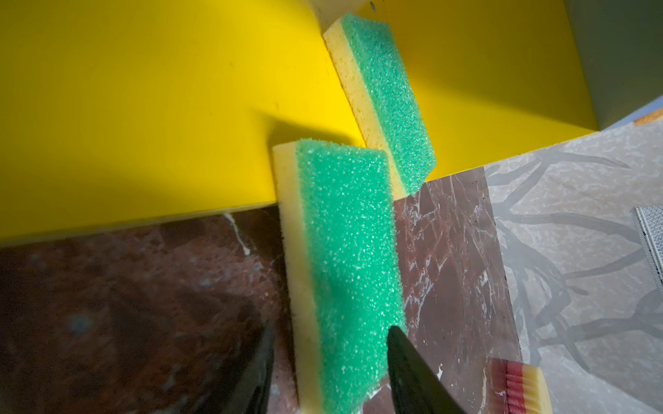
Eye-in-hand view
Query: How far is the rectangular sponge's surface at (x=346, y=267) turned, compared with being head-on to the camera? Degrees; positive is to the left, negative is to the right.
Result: -49
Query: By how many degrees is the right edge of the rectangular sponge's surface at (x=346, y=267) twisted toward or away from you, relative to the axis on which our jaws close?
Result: 44° away from me
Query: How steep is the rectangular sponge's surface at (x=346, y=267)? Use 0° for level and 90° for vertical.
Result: 7°
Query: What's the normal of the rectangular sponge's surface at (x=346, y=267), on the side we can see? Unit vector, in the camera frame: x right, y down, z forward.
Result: (0.70, -0.08, -0.71)
